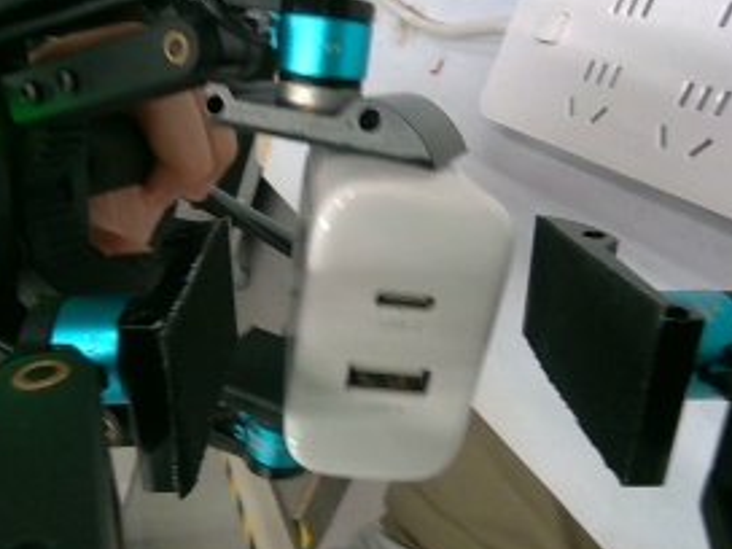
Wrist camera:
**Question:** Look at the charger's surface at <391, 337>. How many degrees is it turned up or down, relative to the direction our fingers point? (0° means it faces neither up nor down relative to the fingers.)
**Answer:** Down by 3°.

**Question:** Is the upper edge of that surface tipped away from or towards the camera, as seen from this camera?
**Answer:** Towards.

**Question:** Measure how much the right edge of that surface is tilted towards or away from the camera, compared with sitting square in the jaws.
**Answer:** 0°.

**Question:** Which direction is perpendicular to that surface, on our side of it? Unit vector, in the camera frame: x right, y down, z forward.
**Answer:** [0.06, 0.37, -0.93]

